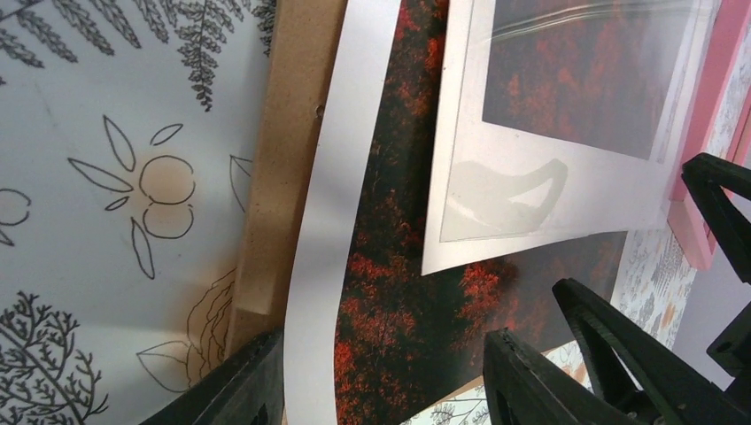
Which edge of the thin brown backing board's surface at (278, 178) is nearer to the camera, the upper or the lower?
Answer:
The upper edge.
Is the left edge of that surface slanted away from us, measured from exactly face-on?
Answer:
No.
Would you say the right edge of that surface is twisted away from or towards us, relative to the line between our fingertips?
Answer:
Away from us.
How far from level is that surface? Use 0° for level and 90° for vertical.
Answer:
3 degrees.
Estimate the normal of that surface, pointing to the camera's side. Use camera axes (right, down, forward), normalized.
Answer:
(0.61, 0.22, -0.76)
